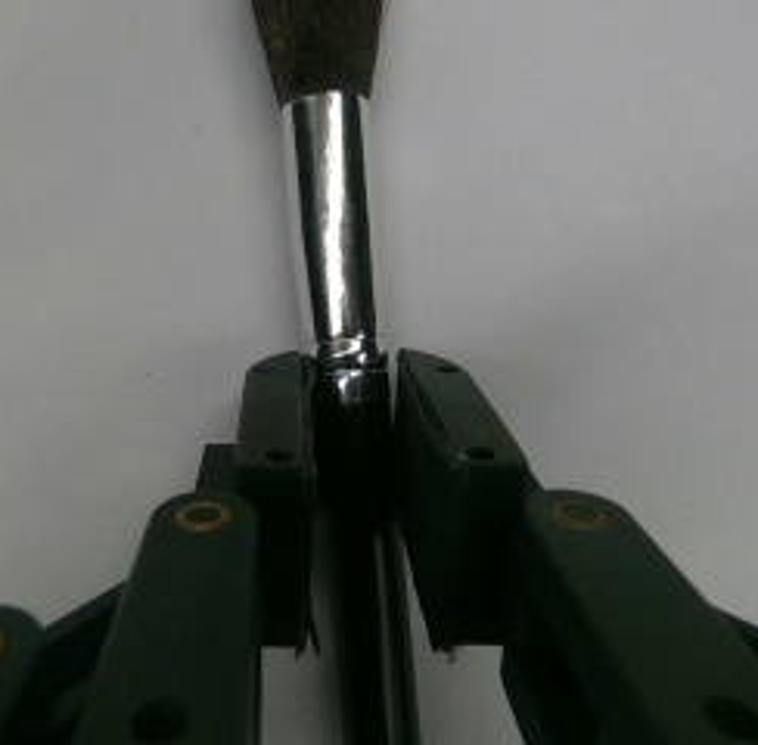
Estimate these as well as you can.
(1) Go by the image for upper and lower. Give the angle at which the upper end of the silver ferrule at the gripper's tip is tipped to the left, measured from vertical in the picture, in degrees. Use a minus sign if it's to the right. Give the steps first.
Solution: Ends: upper (317, 93); lower (347, 402)
Result: 5
